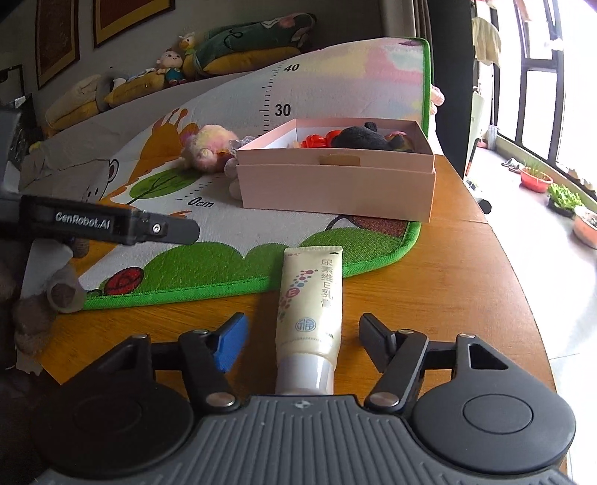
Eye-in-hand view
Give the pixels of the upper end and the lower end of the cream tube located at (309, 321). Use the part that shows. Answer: (315, 244) and (302, 397)
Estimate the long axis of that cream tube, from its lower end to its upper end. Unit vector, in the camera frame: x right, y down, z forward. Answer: x=0.09, y=-0.68, z=0.73
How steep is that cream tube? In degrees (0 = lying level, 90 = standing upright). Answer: 9 deg
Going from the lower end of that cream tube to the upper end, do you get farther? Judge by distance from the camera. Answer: yes
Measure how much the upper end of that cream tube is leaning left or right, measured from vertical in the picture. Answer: right by 5 deg
